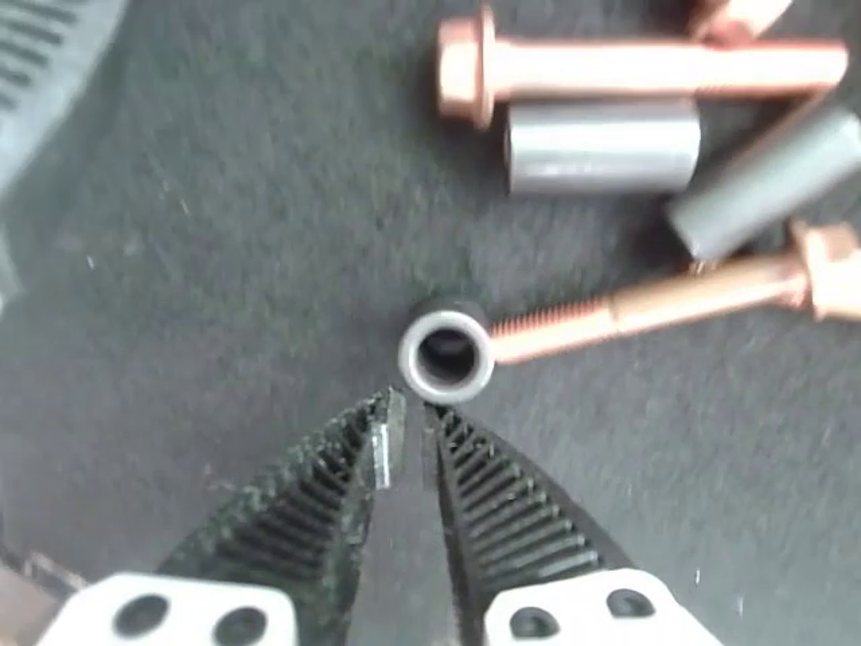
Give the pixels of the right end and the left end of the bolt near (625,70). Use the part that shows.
(845,75) and (437,69)

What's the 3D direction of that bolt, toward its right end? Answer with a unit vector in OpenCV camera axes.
[0.99, -0.03, 0.11]

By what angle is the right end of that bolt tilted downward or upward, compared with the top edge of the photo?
1° down.

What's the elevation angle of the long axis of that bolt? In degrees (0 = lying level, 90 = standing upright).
7°.

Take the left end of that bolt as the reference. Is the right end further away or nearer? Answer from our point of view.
Further away.

